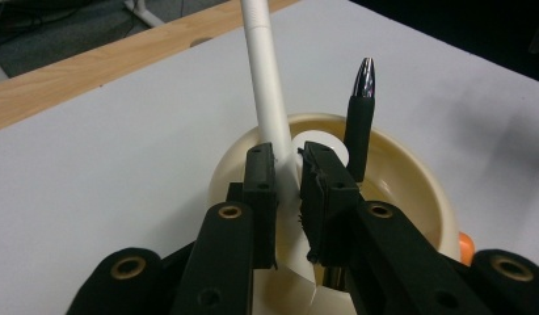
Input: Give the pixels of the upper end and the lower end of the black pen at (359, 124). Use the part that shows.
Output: (365, 58) and (353, 186)
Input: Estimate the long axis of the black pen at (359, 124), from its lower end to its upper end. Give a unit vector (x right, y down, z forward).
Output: [0.04, -0.99, -0.16]
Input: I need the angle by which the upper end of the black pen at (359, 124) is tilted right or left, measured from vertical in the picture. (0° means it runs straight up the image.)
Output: 5° right.
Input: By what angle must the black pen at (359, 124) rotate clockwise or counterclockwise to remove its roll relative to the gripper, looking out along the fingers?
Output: Turn it 2° counterclockwise.
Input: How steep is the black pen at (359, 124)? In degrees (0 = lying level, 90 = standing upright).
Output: 48°.
